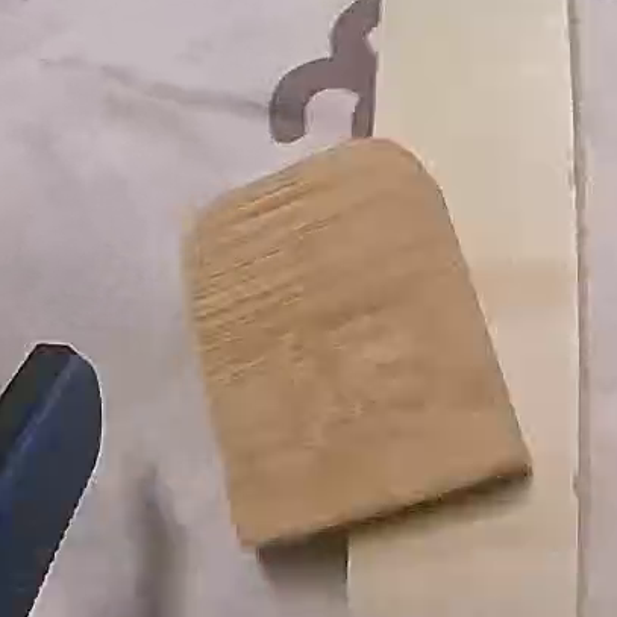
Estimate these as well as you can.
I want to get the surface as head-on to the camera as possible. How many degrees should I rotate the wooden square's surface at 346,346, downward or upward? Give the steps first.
Normal (right, down, forward): [-0.32, -0.25, -0.91]
Result: turn it downward by 13 degrees
